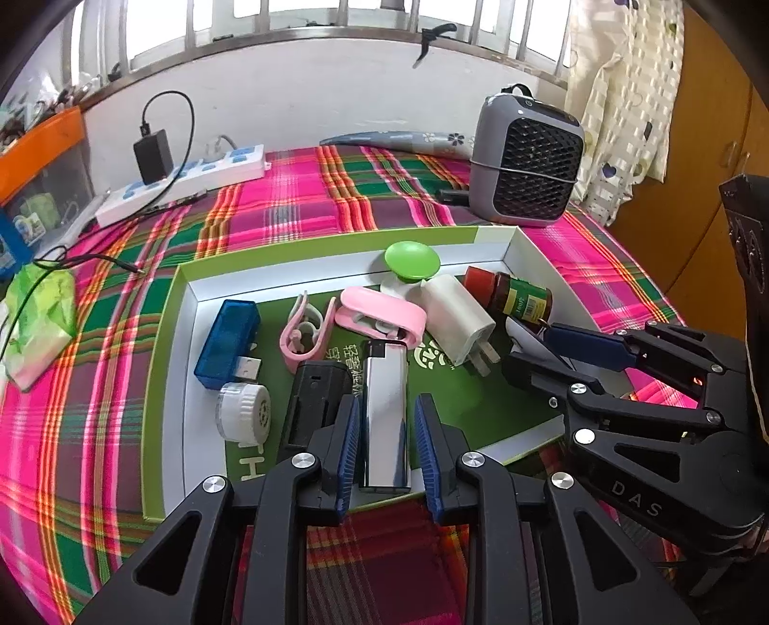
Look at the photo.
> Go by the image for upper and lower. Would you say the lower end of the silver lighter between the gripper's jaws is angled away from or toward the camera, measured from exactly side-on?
toward
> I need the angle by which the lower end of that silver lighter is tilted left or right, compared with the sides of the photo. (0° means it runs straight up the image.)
1° right
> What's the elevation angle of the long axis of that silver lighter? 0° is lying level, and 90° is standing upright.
1°
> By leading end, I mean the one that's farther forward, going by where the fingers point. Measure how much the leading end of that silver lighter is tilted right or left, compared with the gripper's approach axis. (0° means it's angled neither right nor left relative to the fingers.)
1° left
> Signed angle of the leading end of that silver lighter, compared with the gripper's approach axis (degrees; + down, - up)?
-35
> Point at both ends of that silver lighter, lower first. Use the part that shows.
(387, 493) and (383, 339)
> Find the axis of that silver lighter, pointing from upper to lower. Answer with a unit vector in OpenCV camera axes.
(0.02, 0.74, -0.67)
